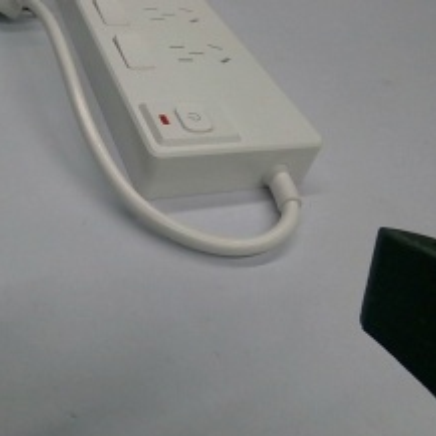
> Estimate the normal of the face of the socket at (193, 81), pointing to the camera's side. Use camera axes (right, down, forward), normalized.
x=0.30, y=-0.66, z=-0.69
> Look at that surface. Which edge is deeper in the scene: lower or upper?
The upper edge
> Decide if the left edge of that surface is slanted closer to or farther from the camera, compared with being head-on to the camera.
Closer to the camera
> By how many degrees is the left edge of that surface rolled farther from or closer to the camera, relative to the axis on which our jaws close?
Closer to the camera by 9°
